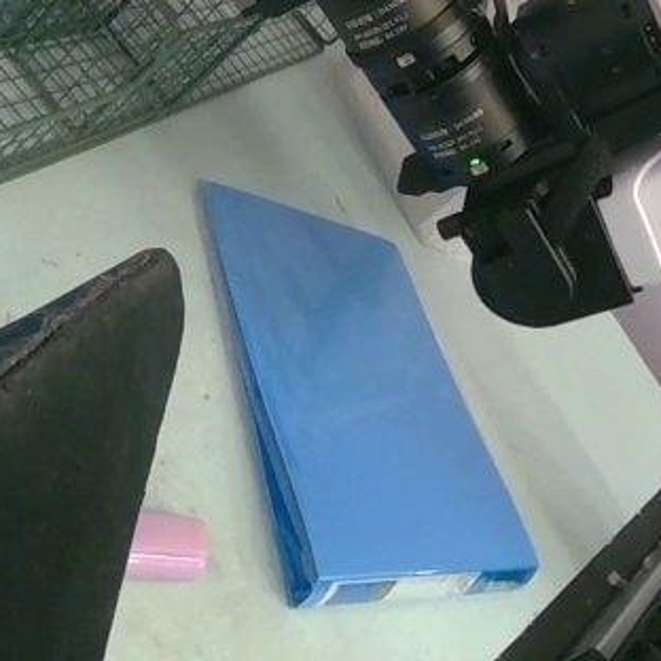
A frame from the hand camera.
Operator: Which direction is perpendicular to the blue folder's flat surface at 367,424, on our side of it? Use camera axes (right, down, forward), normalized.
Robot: x=0.63, y=-0.56, z=-0.54
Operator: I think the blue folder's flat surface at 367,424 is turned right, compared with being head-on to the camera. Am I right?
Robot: yes
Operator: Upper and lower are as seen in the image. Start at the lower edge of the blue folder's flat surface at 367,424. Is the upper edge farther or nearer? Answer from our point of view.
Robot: farther
